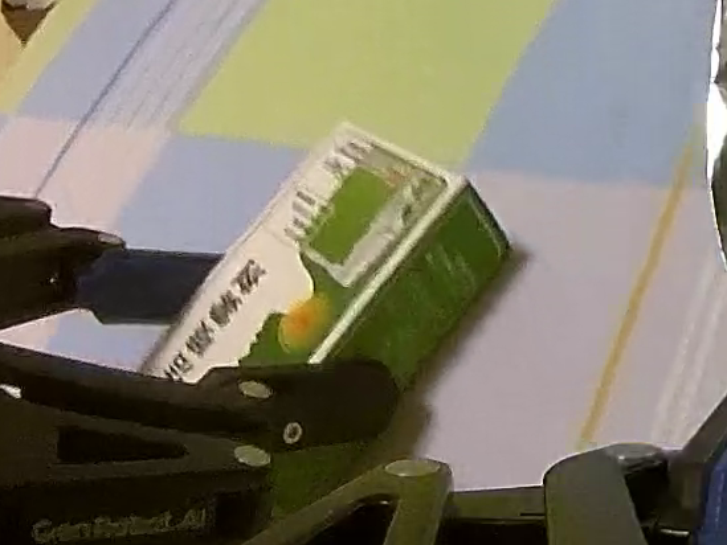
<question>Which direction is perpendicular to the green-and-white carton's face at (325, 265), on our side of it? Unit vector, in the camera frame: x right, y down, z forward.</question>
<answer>[-0.40, -0.54, -0.74]</answer>
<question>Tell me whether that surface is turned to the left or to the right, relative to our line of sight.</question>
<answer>Left.</answer>
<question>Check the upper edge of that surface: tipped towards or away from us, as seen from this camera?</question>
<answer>Away.</answer>
